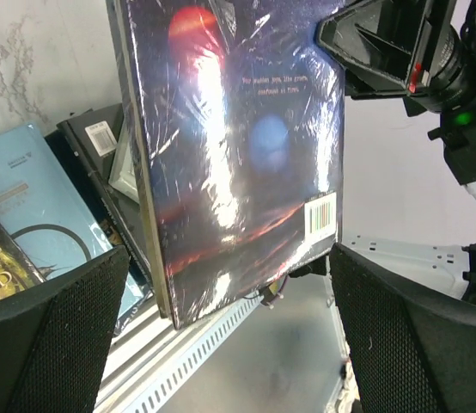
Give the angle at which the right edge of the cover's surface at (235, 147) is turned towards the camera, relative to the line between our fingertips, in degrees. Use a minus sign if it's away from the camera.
-38

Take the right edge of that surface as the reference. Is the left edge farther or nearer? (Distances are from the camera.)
Nearer

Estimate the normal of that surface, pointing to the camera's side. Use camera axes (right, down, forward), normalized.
(0.63, 0.15, -0.76)

